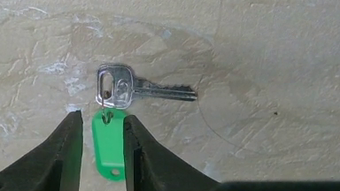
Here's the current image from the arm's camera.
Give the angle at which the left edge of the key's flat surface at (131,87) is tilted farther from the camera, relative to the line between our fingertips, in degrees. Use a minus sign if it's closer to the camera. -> 11
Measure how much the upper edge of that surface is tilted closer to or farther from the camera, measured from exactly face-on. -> Closer by 20°.
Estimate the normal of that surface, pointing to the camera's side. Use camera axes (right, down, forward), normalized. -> (-0.03, 0.37, -0.93)
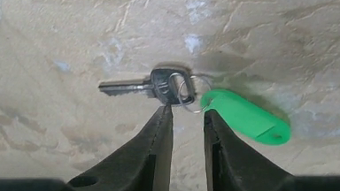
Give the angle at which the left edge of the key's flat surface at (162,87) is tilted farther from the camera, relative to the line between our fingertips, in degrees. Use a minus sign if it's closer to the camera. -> 16
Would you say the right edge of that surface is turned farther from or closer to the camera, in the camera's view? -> Closer.
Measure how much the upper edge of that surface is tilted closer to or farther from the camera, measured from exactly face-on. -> Closer by 36°.
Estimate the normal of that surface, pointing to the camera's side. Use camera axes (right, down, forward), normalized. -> (-0.33, 0.57, -0.75)
